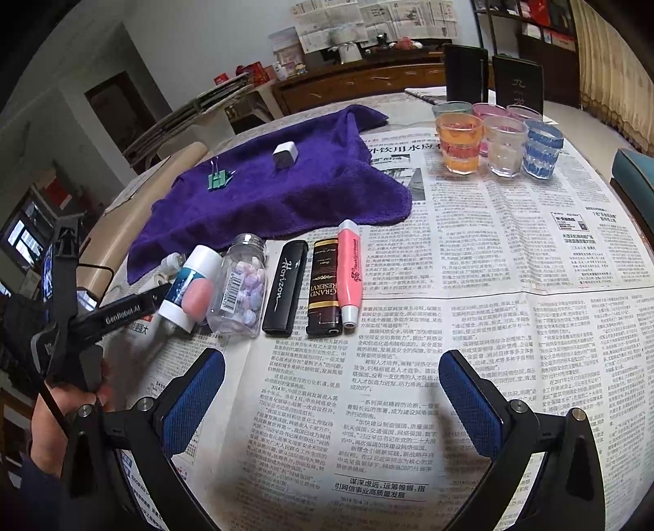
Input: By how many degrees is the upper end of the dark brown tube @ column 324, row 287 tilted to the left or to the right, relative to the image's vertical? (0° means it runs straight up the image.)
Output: 0 degrees.
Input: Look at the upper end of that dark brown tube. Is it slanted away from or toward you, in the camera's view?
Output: Away.
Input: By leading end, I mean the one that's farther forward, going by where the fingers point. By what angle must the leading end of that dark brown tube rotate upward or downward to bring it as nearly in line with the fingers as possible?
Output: Turn it down by 39 degrees.
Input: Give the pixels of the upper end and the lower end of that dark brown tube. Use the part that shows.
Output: column 324, row 237 and column 324, row 336
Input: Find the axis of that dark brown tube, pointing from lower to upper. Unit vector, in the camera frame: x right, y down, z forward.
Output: x=-0.01, y=-0.77, z=0.63
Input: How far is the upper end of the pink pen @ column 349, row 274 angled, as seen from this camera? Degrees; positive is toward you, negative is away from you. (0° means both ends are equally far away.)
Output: -37
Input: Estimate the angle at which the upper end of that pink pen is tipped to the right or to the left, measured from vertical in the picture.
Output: Left by 1 degree.
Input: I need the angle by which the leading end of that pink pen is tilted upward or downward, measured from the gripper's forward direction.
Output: Up by 41 degrees.
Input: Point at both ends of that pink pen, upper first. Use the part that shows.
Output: column 348, row 219 and column 350, row 329
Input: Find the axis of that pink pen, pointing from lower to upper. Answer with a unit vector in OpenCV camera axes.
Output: x=0.04, y=-0.80, z=0.60
